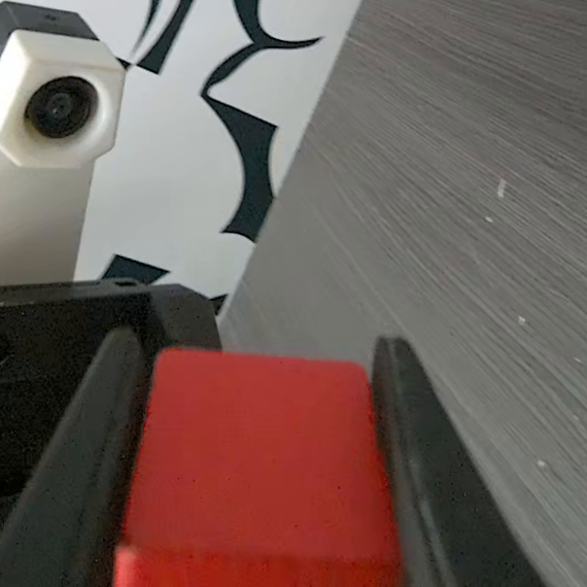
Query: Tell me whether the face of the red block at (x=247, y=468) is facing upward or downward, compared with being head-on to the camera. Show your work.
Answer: Normal (right, down, forward): (0.07, -0.82, -0.57)
Result: Upward.
